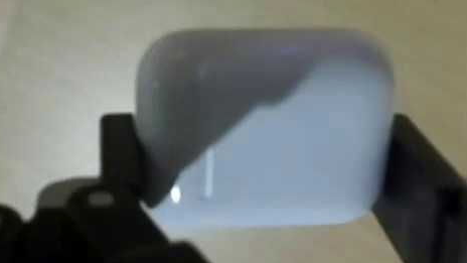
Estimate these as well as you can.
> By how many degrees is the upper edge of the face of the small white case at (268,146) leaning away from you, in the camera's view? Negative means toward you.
-19
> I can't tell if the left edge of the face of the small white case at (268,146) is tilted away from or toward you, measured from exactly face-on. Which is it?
toward me
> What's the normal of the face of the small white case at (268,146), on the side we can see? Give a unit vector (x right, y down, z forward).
(0.21, 0.30, -0.93)
